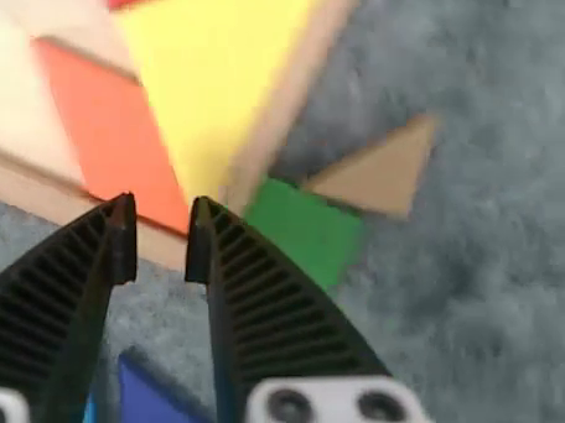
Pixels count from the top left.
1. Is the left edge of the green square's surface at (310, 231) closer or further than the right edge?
closer
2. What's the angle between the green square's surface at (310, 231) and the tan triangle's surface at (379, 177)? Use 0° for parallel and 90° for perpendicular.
3°
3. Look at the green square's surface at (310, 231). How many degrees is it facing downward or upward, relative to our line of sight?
down by 18°
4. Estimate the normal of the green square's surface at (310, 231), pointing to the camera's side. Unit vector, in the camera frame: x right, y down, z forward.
[0.27, 0.27, -0.92]
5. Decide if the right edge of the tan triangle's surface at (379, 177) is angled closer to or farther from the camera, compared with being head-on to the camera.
farther
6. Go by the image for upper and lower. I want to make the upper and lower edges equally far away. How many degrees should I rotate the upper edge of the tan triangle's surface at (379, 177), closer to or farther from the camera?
turn it farther from the camera by 12°
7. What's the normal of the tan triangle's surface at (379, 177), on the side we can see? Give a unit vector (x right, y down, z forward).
[0.23, 0.26, -0.94]
